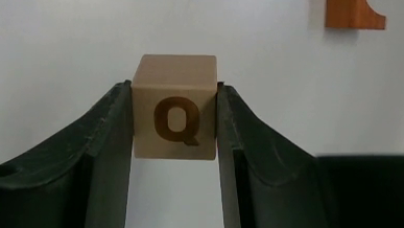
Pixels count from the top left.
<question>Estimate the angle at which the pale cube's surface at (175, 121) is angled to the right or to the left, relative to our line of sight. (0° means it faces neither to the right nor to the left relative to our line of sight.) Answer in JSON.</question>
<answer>{"direction": "left", "degrees": 5}</answer>
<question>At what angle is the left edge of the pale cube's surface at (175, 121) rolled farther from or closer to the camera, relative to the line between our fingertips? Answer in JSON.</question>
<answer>{"direction": "farther", "degrees": 3}</answer>
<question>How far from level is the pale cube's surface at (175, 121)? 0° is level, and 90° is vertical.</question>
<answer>22 degrees.</answer>
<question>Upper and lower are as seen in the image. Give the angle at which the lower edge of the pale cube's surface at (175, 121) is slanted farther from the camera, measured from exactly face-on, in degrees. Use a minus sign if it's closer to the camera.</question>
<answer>28</answer>
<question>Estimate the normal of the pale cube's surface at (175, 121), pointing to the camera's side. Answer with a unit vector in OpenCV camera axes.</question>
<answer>[-0.02, 0.45, -0.89]</answer>
